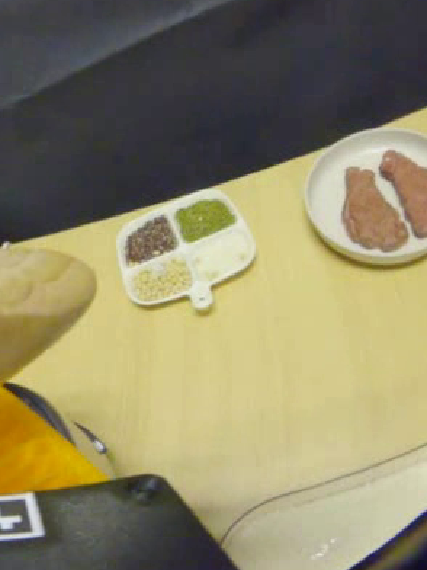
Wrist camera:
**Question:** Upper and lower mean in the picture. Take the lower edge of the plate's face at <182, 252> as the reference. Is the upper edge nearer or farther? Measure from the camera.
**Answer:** Farther

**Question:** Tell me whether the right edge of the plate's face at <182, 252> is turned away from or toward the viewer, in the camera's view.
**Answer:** Toward

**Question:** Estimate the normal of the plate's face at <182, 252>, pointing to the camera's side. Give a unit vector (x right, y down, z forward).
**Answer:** [-0.21, -0.57, -0.79]

